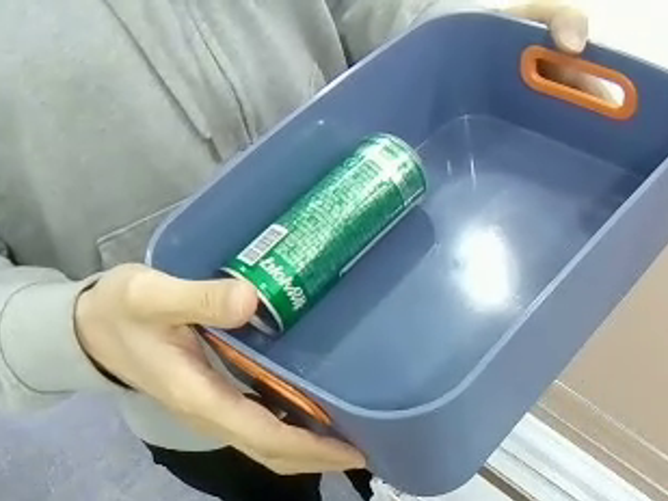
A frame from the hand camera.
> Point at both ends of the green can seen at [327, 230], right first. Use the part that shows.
[413, 149] and [244, 314]
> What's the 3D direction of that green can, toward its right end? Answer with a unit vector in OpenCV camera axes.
(0.65, -0.67, 0.37)
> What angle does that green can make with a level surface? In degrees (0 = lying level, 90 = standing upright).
2 degrees
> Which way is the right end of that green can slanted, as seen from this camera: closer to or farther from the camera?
farther from the camera
